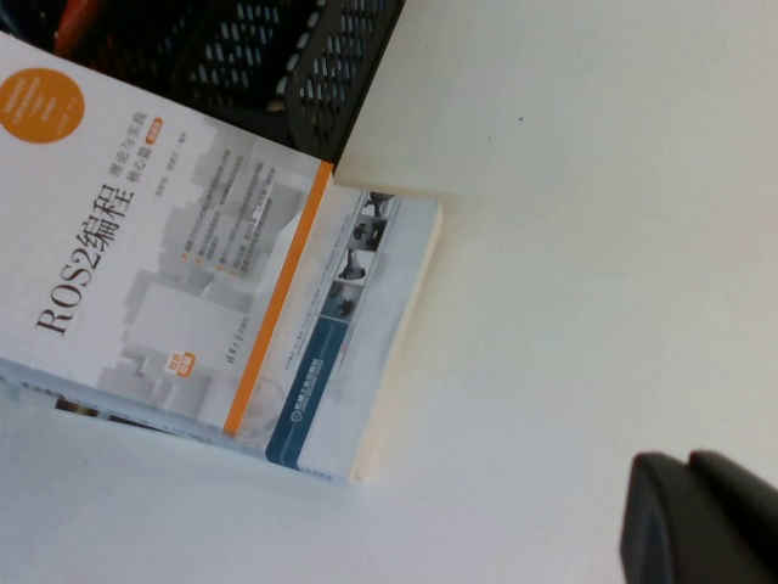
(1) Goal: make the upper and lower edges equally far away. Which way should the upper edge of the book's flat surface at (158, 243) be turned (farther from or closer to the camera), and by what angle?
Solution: turn it 10° closer to the camera
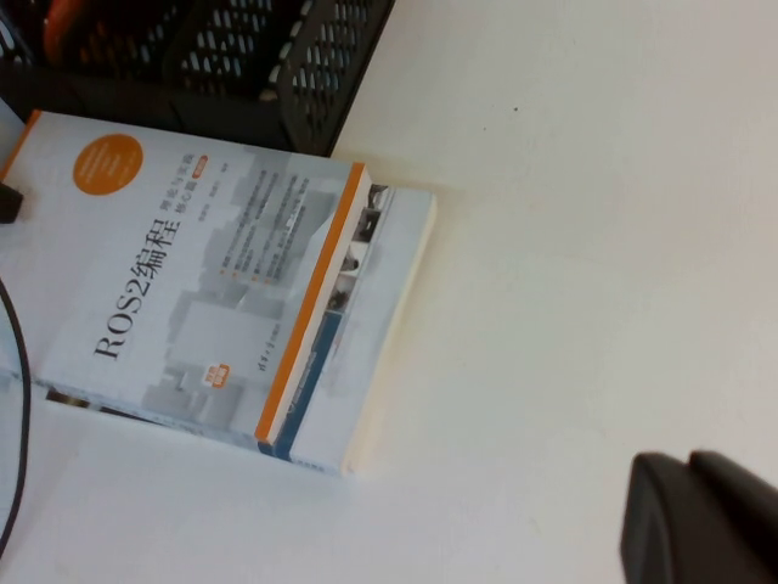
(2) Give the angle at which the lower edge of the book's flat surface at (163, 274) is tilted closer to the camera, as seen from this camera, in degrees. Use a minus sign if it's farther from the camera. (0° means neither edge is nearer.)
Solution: 27
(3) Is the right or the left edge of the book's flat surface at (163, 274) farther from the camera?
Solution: left
